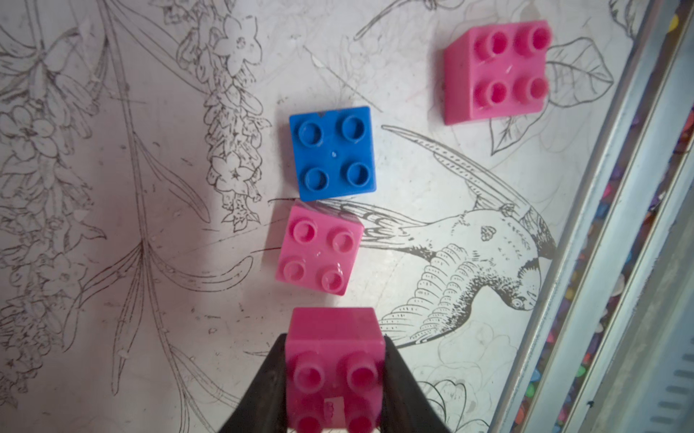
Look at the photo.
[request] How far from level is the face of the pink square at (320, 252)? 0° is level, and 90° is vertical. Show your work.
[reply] Normal (right, down, forward): [0.08, 0.19, -0.98]
Up: [0.12, 0.22, -0.97]
Result: 3 degrees.
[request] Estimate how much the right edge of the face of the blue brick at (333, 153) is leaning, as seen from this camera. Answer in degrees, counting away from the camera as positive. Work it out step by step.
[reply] Normal (right, down, forward): [0.10, 0.22, -0.97]
Result: 3
